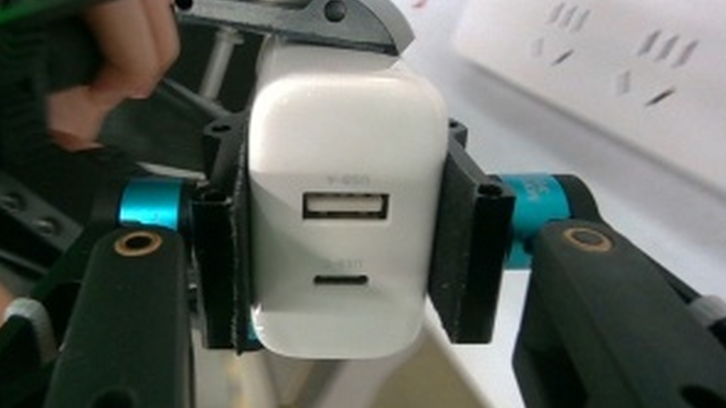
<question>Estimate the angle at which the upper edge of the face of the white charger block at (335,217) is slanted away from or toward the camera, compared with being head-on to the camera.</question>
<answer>toward by 24 degrees</answer>
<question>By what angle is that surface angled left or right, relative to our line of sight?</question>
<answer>right by 7 degrees</answer>
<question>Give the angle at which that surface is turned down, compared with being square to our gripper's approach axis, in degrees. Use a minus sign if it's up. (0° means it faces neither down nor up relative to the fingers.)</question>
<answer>-1</answer>
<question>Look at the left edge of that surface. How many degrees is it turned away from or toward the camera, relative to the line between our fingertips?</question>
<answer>0 degrees</answer>
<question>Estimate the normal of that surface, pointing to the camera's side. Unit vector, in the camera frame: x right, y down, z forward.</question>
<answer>x=0.15, y=0.38, z=-0.91</answer>
